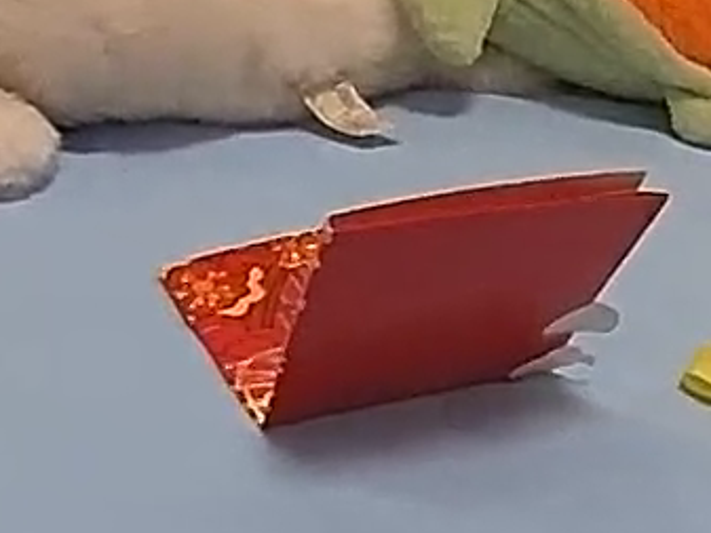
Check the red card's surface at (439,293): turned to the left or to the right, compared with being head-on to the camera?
To the right.
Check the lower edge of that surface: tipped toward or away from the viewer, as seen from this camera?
Away from the viewer.
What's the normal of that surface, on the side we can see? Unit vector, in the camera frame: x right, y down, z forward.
[0.36, 0.77, -0.53]
